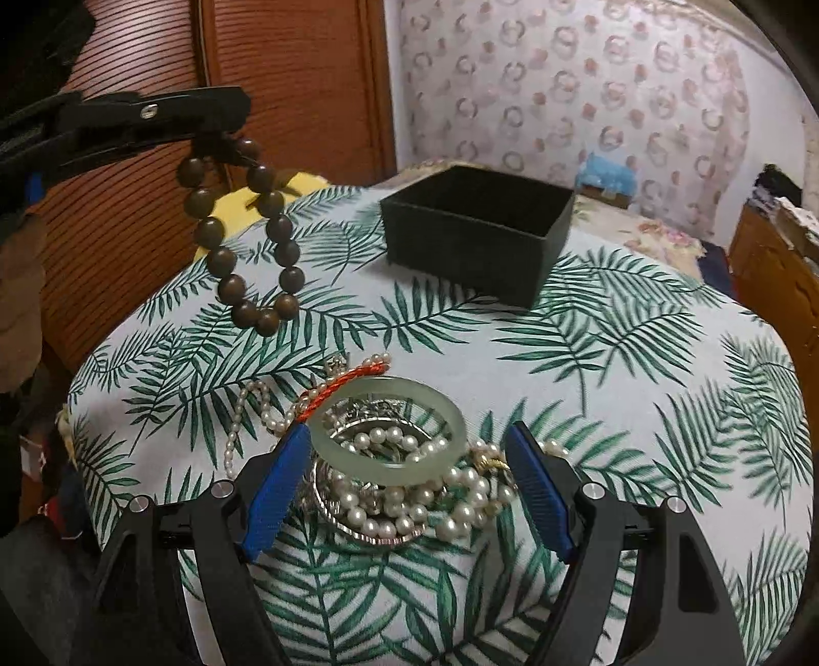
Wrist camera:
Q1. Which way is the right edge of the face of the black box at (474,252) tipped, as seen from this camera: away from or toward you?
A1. Toward me

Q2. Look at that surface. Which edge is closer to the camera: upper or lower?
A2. The upper edge

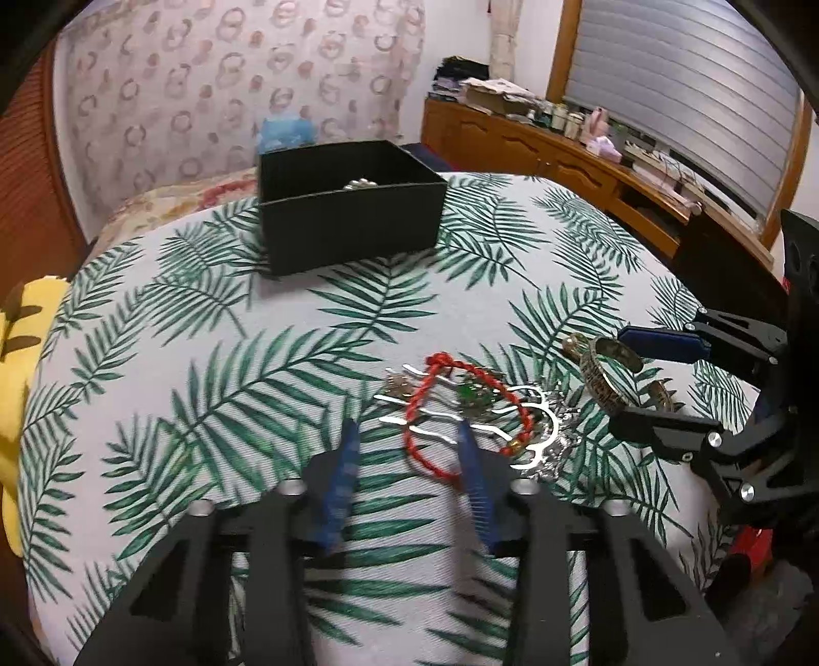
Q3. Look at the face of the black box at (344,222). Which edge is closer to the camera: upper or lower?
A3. The upper edge

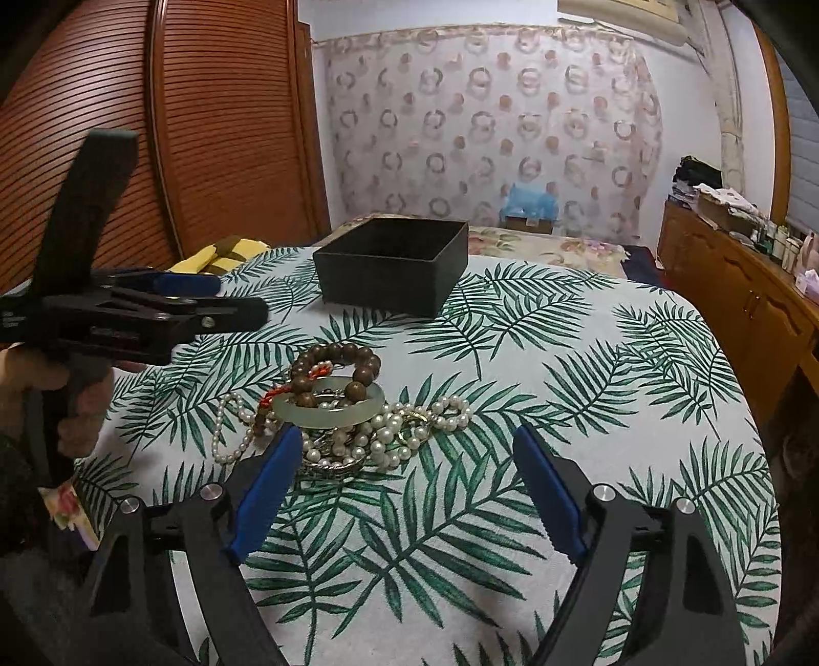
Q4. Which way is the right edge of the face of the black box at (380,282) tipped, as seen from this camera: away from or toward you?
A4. Toward me

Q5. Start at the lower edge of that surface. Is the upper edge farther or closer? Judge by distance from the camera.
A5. Closer

